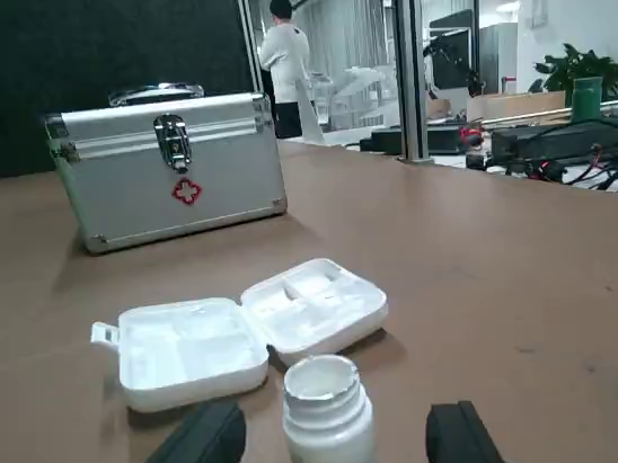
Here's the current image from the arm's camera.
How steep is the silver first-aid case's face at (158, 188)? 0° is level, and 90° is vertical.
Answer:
90°
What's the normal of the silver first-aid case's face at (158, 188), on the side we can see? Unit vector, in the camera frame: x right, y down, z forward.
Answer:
[0.34, 0.22, -0.92]
